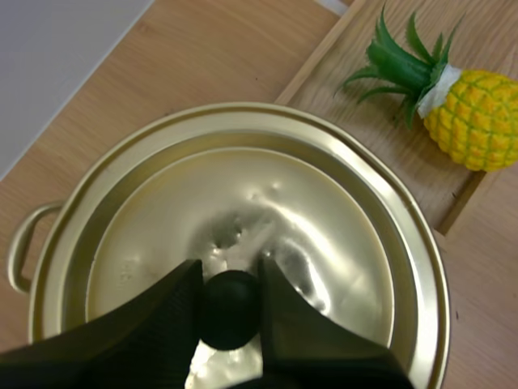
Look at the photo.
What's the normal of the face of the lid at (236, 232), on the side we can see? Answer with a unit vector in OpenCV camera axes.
[-0.06, -0.08, -0.99]
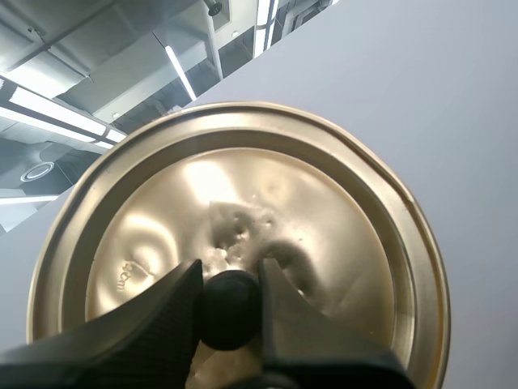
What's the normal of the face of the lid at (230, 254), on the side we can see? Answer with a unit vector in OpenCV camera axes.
[-0.05, -0.26, -0.96]
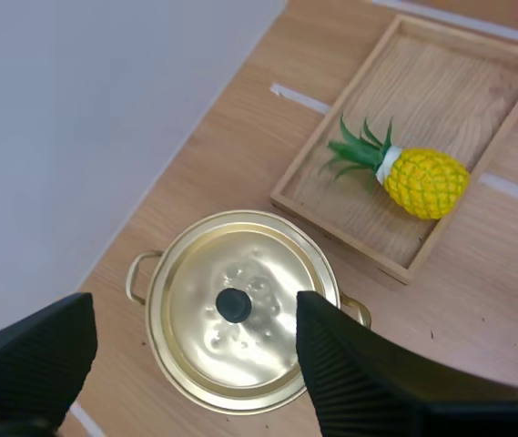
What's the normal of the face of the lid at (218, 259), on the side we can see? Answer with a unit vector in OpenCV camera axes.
[-0.20, -0.27, -0.94]
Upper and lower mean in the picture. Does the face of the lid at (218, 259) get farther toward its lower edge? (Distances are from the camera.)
no
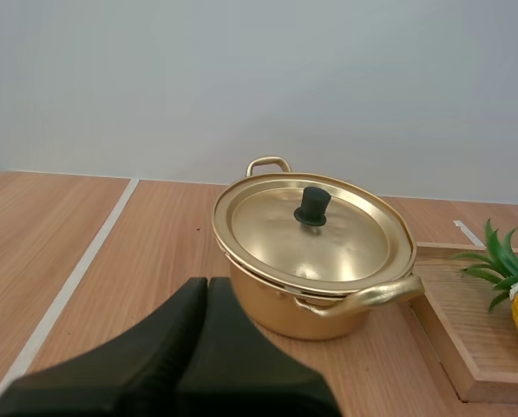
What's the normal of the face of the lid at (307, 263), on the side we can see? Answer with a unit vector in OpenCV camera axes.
[0.08, -0.85, -0.53]
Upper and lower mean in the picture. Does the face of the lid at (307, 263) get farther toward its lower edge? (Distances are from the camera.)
no
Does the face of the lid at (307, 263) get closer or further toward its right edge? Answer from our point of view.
further
